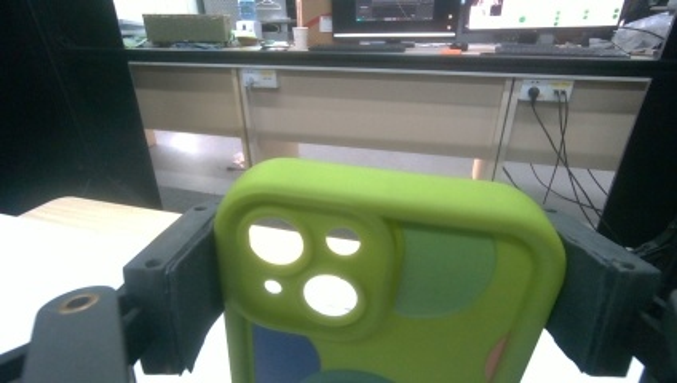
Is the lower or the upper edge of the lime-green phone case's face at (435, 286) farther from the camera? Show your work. Normal (right, down, forward): [-0.12, 0.33, -0.94]
Result: lower
